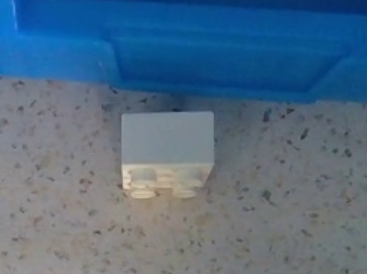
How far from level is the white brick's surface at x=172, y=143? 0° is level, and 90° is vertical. 1°
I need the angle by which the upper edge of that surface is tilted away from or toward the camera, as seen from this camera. away by 19°
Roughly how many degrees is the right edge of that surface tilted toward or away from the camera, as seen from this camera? away by 3°
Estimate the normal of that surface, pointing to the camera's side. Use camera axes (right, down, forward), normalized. [0.07, -0.33, -0.94]
